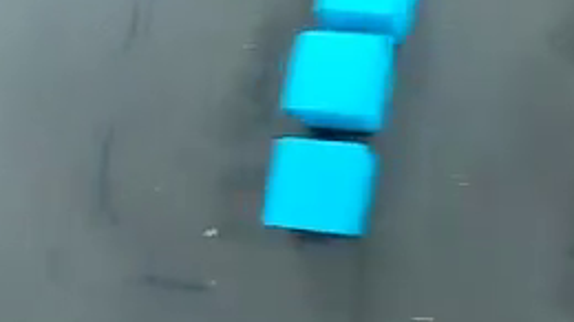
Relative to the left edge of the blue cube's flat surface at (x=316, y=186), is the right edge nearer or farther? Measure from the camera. Nearer
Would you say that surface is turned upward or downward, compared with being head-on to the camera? Up
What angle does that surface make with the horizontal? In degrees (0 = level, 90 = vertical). 2 degrees
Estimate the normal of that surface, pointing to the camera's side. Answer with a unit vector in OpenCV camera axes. x=-0.27, y=-0.19, z=-0.94
